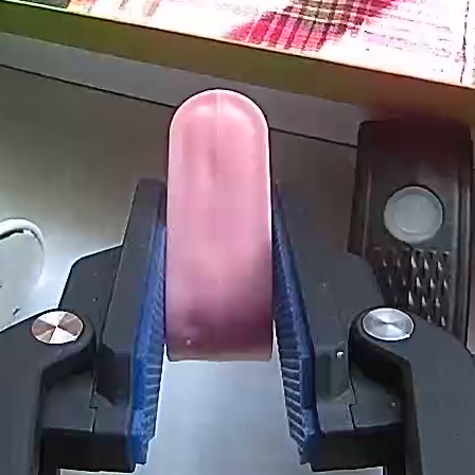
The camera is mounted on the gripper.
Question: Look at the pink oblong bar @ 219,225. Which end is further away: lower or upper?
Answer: Upper.

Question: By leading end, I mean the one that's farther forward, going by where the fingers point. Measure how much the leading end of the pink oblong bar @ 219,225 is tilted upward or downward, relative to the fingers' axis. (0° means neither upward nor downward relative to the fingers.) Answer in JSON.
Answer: {"direction": "up", "degrees": 50}

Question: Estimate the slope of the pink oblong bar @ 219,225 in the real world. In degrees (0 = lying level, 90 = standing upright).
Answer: 13°.

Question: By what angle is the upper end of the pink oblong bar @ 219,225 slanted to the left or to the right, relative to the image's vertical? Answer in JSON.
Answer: {"direction": "none", "degrees": 0}

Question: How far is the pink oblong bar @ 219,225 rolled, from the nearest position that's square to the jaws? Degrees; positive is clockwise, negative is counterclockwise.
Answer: 0

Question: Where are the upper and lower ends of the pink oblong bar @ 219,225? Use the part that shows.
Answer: 218,90 and 219,359

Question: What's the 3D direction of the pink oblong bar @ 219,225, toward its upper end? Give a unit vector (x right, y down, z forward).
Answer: x=-0.01, y=-0.99, z=0.14

